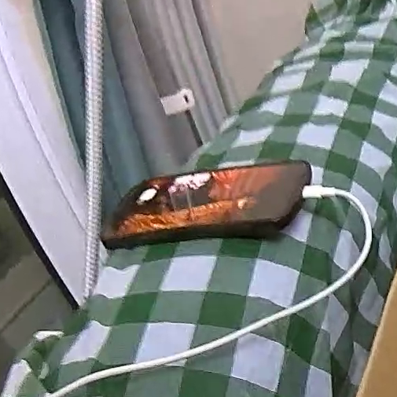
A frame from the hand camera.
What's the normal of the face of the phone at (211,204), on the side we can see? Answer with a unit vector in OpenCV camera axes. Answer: x=-0.32, y=-0.81, z=-0.49
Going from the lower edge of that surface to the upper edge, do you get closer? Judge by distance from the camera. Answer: Nope
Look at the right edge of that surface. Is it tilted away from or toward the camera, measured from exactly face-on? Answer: Toward the camera
